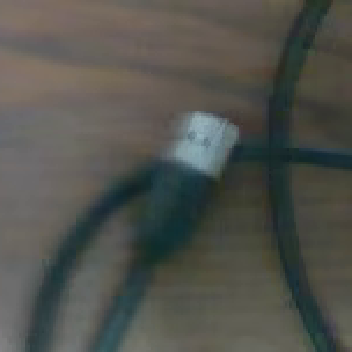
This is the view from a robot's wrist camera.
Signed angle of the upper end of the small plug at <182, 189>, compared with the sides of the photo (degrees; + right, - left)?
25
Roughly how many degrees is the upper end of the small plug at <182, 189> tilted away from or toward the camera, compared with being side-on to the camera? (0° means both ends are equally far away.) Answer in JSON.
{"direction": "away", "degrees": 5}
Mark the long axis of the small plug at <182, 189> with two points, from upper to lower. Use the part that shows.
<216, 114> and <148, 263>
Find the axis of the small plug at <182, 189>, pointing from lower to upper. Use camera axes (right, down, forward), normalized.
[0.43, -0.90, 0.10]
